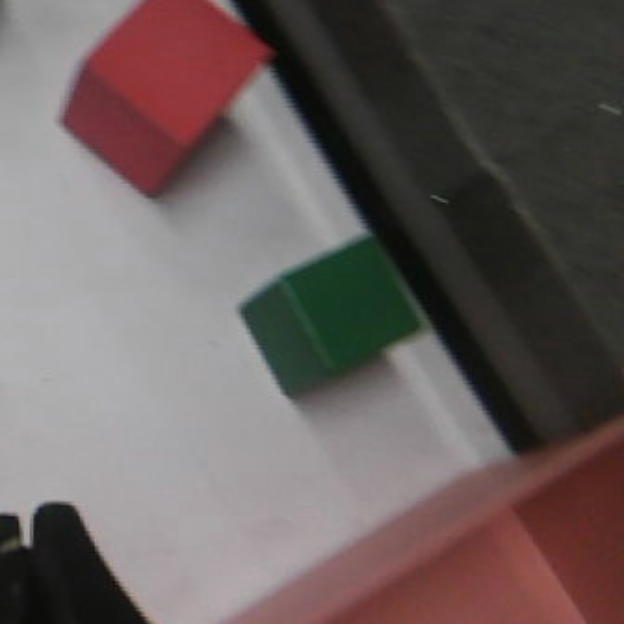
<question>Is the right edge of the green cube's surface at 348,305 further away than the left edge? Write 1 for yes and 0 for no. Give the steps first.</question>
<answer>Normal (right, down, forward): (0.35, -0.18, -0.92)
Result: 1</answer>
